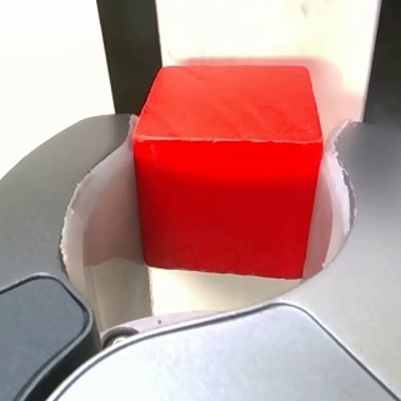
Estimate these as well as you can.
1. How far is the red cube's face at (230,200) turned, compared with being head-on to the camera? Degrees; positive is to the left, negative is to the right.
1
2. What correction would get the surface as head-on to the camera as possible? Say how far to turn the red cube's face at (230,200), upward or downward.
Turn it up by 31 degrees.
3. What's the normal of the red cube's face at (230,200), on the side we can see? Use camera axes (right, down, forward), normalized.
[-0.06, 0.51, -0.86]
